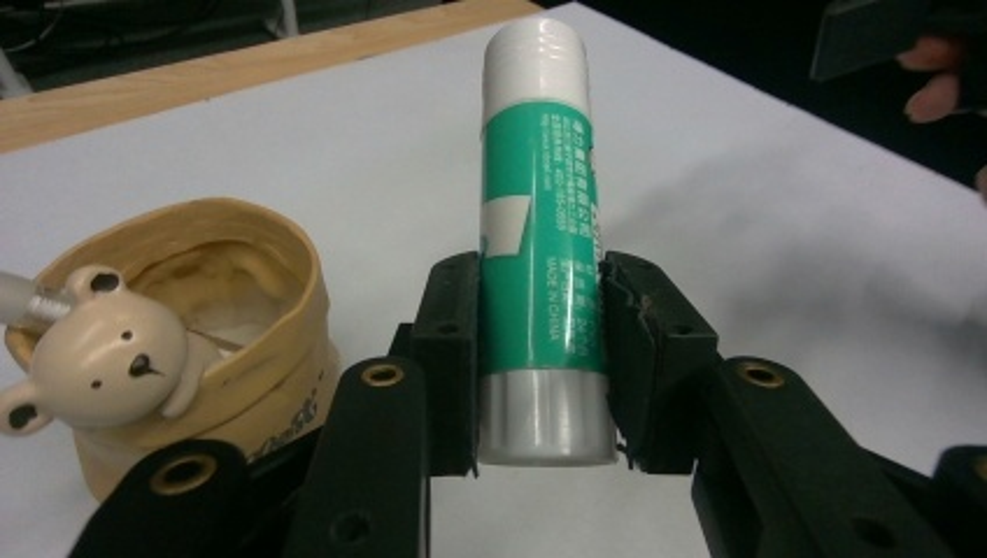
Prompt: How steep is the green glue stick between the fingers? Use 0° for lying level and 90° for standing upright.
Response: 24 deg.

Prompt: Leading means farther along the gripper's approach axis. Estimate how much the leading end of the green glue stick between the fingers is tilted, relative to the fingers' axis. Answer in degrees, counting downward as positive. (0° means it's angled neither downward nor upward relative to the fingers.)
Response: -54

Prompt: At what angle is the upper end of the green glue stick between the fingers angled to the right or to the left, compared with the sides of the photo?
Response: To the left by 1 deg.

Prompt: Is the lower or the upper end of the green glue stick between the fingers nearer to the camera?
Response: The lower end.

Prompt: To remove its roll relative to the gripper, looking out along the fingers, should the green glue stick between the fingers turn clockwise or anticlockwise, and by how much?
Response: 0 deg.

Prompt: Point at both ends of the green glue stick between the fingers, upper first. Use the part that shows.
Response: 536,18 and 548,463

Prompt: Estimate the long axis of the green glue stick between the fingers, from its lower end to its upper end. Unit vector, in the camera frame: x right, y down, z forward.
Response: x=0.01, y=-0.95, z=0.31

